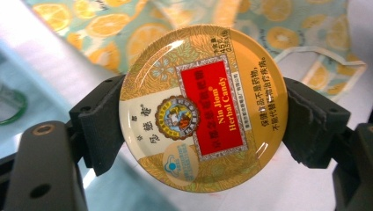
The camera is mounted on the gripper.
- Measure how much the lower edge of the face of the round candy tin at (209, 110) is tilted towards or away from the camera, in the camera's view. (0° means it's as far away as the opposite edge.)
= 5° away
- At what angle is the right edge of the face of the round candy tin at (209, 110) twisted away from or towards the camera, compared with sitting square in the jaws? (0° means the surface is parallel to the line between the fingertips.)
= 2° away
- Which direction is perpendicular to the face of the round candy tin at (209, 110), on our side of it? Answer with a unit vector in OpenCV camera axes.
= (0.04, 0.06, -1.00)
